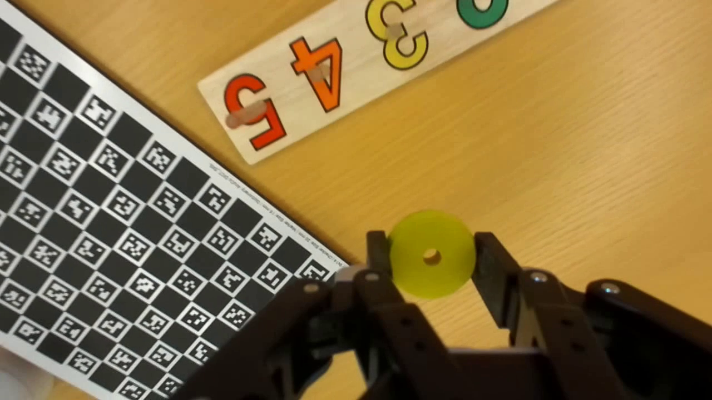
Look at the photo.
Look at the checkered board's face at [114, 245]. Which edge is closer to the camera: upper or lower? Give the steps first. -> Normal (right, down, forward): x=0.05, y=0.32, z=-0.95
Result: Upper
